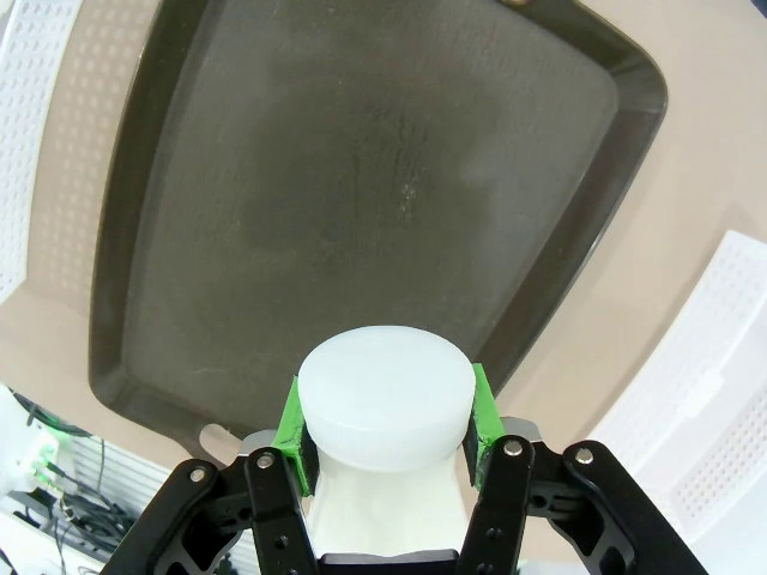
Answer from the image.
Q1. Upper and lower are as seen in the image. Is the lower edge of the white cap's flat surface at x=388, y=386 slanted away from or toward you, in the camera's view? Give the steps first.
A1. Normal (right, down, forward): [0.01, -0.83, -0.56]
Result: Toward me

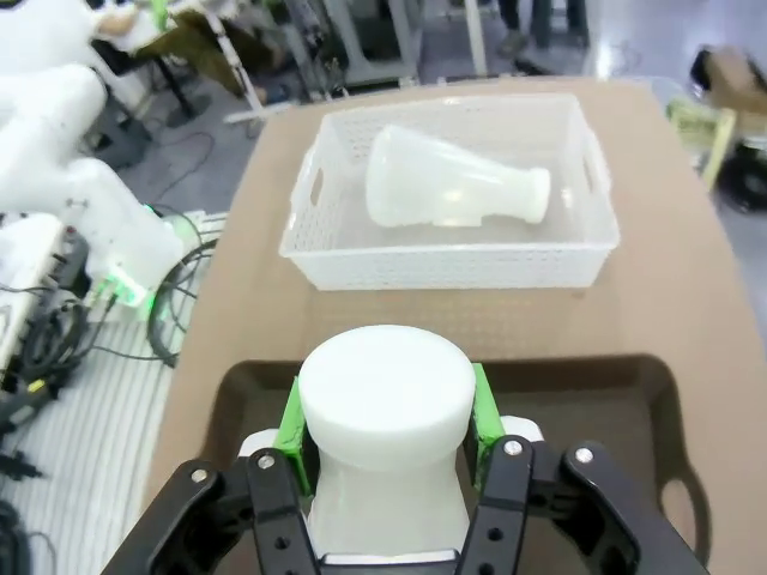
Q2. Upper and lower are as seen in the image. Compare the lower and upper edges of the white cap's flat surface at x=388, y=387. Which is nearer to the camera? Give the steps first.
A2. Normal (right, down, forward): [-0.01, -0.90, -0.43]
Result: The lower edge

